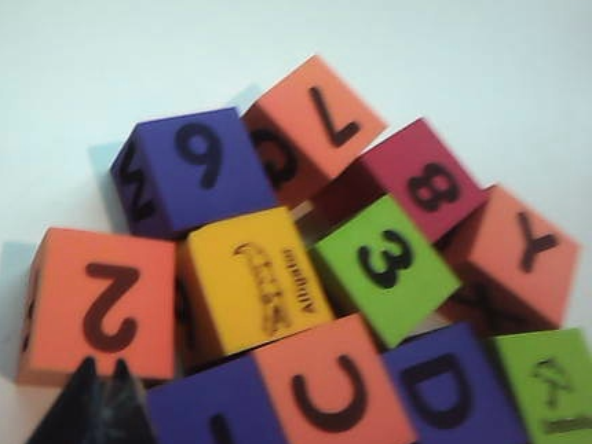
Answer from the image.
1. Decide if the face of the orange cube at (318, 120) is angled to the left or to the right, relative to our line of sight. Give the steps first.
Normal (right, down, forward): x=0.46, y=-0.34, z=-0.82
Result: to the right
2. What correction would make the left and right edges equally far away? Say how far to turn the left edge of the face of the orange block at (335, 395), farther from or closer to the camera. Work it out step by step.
Normal (right, down, forward): x=0.46, y=-0.35, z=-0.82
Result: turn it farther from the camera by 31°
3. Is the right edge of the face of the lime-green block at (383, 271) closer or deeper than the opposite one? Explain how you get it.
Normal (right, down, forward): x=0.46, y=-0.34, z=-0.82
Result: deeper
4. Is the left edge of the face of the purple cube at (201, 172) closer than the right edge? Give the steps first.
Normal (right, down, forward): x=0.46, y=-0.35, z=-0.82
Result: yes
